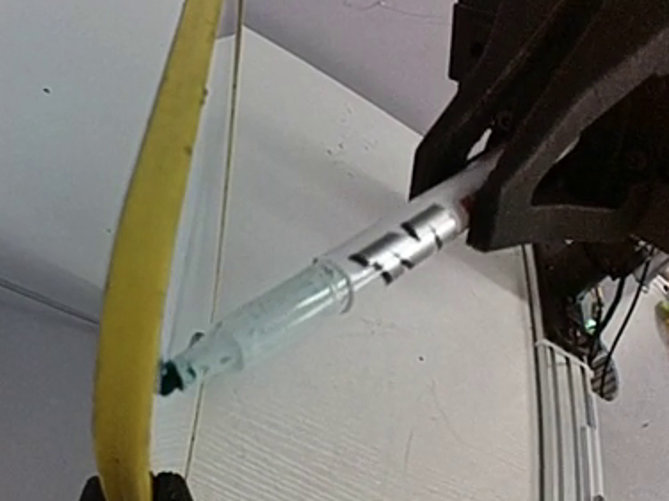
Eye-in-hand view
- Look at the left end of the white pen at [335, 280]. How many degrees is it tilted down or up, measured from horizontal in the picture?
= Down by 33°.
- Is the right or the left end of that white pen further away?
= The right end.
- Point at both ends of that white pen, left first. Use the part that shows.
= [155, 388] and [508, 161]
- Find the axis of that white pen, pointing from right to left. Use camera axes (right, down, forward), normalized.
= [-0.73, 0.44, -0.53]
